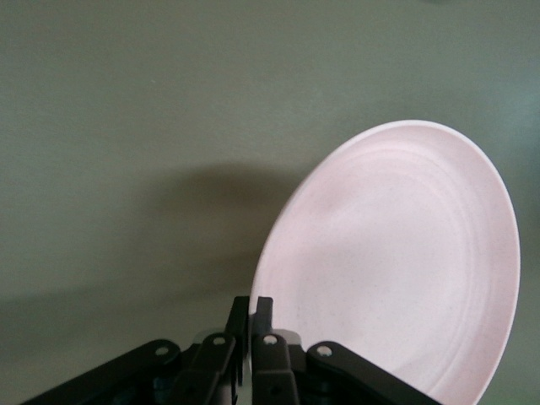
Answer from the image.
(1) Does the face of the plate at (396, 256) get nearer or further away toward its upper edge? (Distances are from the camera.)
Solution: Nearer.
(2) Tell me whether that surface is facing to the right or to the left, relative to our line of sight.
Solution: Right.
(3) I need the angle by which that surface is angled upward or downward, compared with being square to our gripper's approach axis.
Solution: Down by 4 degrees.
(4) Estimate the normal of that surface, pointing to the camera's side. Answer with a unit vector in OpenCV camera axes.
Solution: [0.22, 0.13, -0.97]
